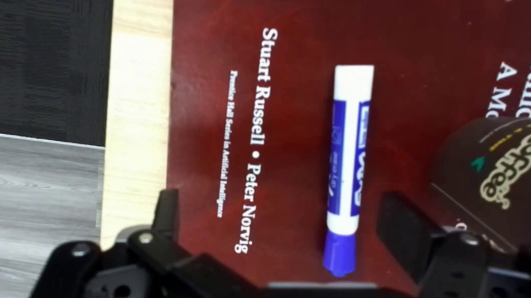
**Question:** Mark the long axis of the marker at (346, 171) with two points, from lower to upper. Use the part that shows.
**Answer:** (339, 277) and (353, 65)

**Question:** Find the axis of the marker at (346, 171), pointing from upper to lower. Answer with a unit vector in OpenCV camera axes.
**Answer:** [0.01, 0.96, 0.27]

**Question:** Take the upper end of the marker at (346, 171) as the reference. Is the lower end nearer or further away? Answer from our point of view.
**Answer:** Further away.

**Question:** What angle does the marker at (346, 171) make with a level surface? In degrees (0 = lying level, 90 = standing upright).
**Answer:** 2°.

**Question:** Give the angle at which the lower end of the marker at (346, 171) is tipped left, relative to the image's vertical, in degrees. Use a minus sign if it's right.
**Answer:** 4

